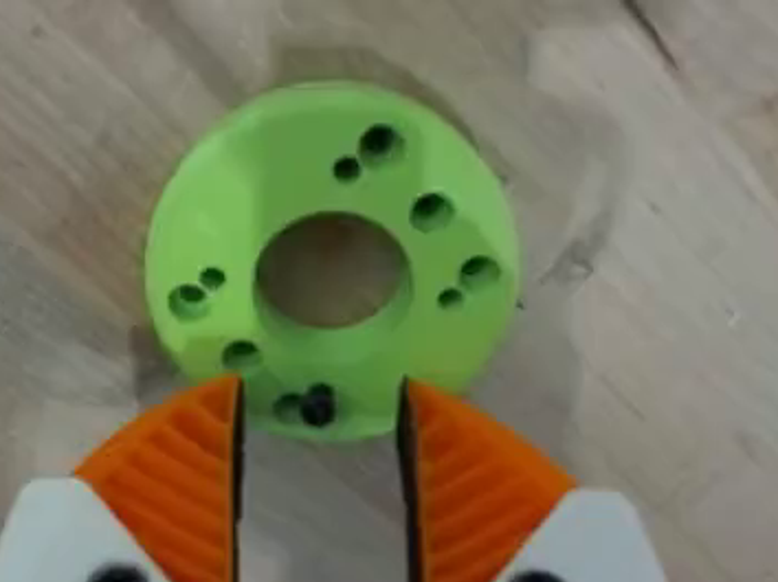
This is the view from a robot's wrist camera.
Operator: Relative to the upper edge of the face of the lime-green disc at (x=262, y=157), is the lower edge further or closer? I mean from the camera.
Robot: Further
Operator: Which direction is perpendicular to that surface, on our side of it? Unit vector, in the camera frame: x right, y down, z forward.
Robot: x=0.10, y=0.40, z=-0.91
